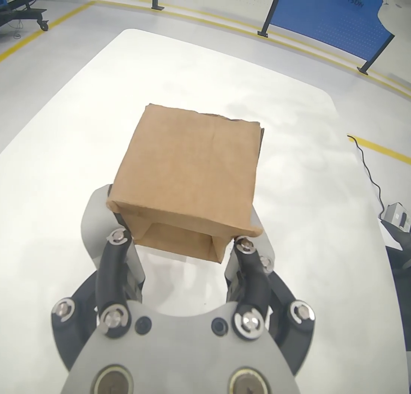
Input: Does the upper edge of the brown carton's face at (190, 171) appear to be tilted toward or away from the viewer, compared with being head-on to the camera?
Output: Away.
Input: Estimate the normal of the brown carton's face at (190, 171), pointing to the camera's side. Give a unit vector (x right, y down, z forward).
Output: [0.15, -0.45, -0.88]
